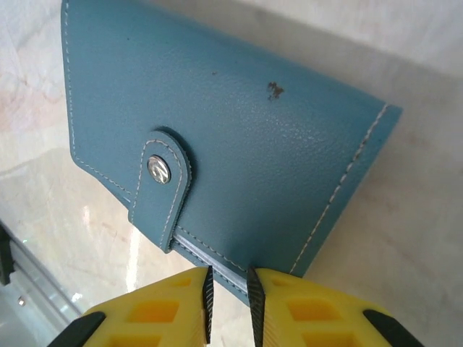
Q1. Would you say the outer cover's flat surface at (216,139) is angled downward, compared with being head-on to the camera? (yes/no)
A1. Yes.

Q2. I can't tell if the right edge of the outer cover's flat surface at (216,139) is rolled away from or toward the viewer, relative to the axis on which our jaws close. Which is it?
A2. Toward.

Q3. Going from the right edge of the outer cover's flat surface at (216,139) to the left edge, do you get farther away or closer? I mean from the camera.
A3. Farther away.

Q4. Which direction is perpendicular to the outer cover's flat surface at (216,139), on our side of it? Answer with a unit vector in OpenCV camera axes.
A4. [-0.55, 0.35, -0.76]

